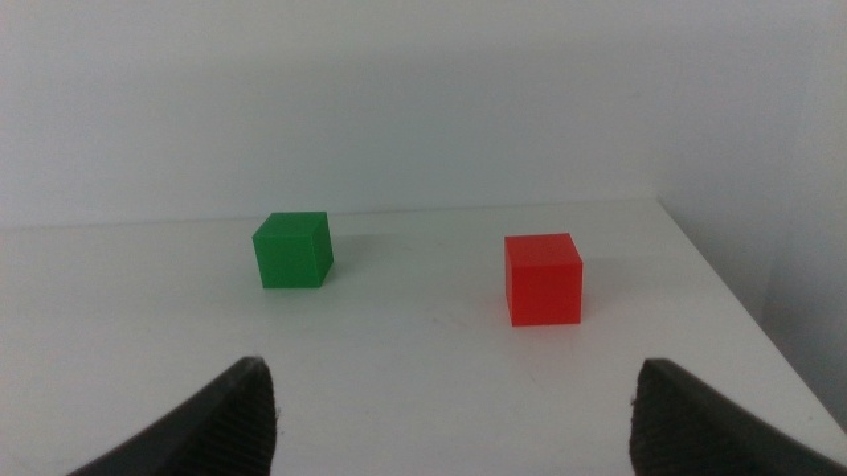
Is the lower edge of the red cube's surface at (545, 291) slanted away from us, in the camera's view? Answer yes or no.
yes
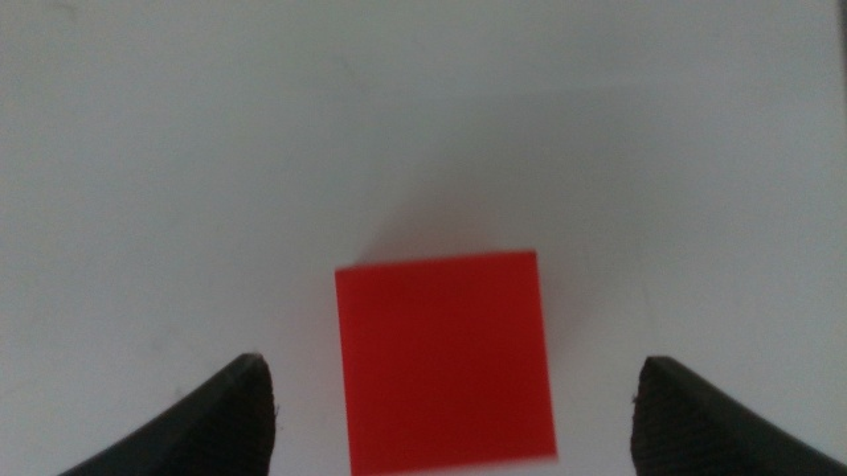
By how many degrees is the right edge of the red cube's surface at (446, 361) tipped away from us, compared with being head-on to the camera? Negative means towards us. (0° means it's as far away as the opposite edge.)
3
